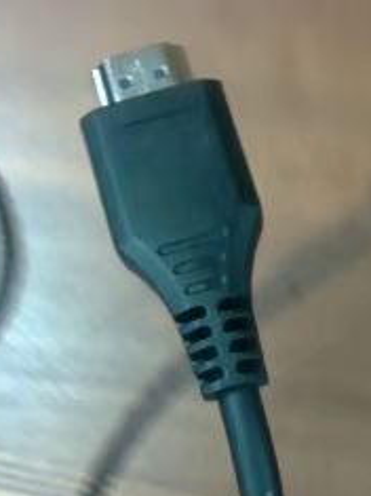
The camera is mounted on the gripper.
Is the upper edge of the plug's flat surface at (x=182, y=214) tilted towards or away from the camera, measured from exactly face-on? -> away
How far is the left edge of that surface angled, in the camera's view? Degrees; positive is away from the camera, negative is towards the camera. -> 8
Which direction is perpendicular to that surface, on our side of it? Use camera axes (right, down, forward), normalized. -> (-0.13, -0.21, -0.97)
